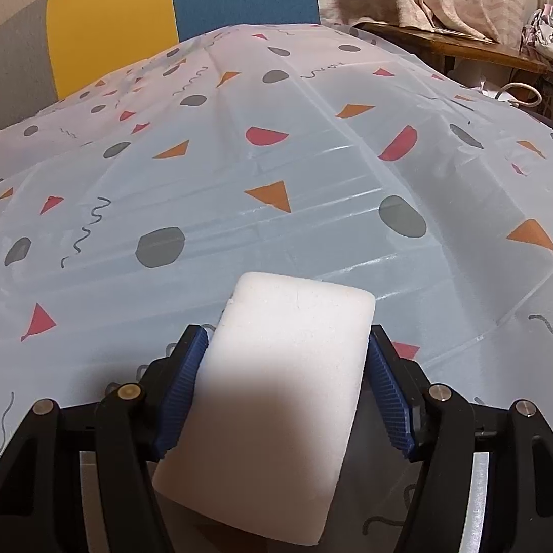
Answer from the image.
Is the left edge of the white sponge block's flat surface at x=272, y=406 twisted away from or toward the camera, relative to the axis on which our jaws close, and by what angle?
4° away

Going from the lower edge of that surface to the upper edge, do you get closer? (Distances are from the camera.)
No

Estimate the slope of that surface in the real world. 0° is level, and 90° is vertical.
2°

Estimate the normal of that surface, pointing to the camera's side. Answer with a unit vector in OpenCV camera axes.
(-0.09, -0.58, -0.81)

